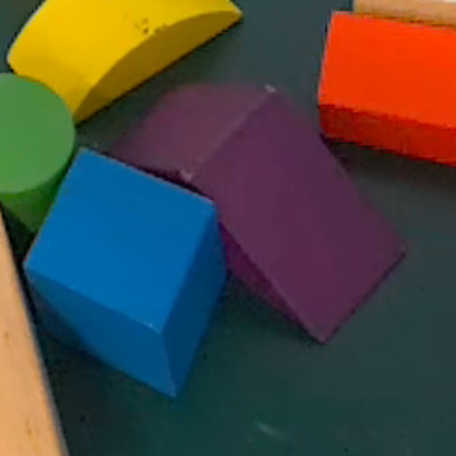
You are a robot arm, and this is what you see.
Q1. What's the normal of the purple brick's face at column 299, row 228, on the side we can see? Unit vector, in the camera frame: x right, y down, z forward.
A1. x=0.52, y=0.08, z=-0.85

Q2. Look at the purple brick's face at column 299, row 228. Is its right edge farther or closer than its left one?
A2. farther

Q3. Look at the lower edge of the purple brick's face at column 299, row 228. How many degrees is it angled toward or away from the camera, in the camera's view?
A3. 5 degrees away from the camera

